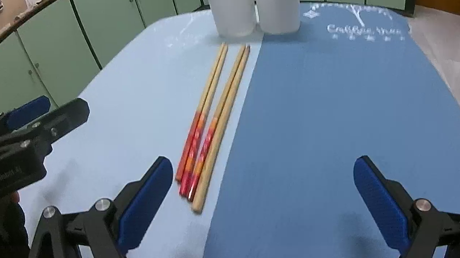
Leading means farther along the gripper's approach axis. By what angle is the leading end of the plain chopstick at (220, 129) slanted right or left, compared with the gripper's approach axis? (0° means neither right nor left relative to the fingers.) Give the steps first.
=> Ends: upper (249, 46); lower (195, 212)
Axis, lower to upper (right, down, forward): [0.22, -0.75, 0.62]
Fingers: [0.14, -0.39, 0.91]
Result: 7 degrees right.
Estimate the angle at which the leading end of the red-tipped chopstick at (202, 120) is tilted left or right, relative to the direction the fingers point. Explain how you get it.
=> Ends: upper (227, 44); lower (181, 195)
Axis, lower to upper (right, down, forward): [0.13, -0.75, 0.65]
Fingers: [0.14, -0.39, 0.91]
Result: 2 degrees right.
